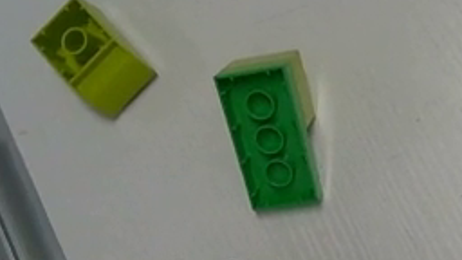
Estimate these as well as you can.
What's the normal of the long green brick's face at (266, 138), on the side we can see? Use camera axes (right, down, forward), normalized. (-0.29, 0.31, -0.90)
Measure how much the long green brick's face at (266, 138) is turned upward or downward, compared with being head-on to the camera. down by 19°
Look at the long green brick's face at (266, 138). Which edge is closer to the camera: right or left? right
